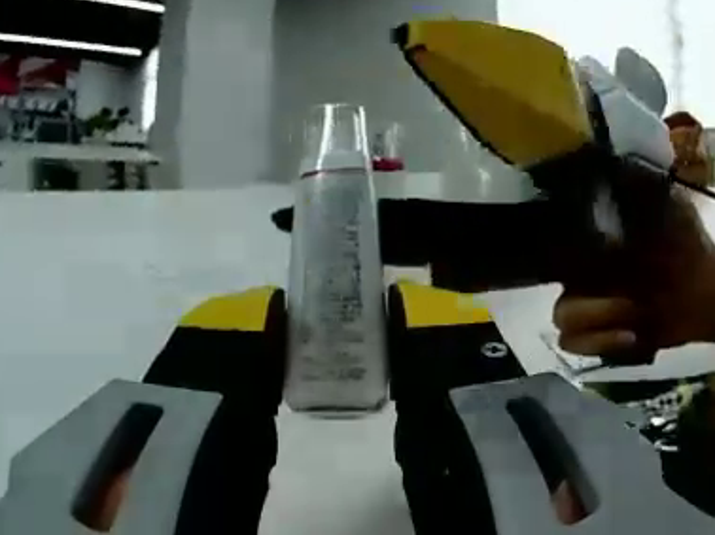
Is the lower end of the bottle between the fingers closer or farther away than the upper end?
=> closer
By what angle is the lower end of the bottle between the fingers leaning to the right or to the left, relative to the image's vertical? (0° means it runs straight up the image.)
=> 0 deg
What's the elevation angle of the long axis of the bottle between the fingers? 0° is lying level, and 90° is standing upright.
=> 43 deg
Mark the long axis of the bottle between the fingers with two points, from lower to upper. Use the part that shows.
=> <336, 415> and <336, 104>
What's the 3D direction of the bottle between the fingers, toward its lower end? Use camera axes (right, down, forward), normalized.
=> [0.03, 0.88, -0.48]
